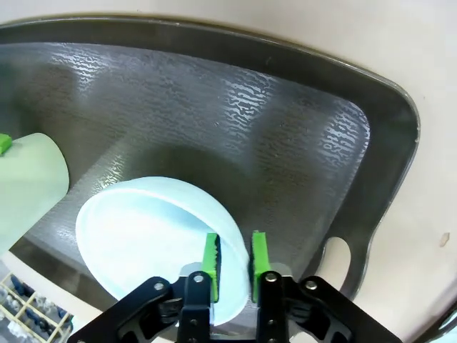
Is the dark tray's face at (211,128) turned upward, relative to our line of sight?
no
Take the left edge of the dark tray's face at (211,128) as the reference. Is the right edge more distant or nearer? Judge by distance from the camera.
nearer
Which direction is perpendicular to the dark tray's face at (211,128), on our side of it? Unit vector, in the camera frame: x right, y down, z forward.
[-0.20, 0.42, -0.89]
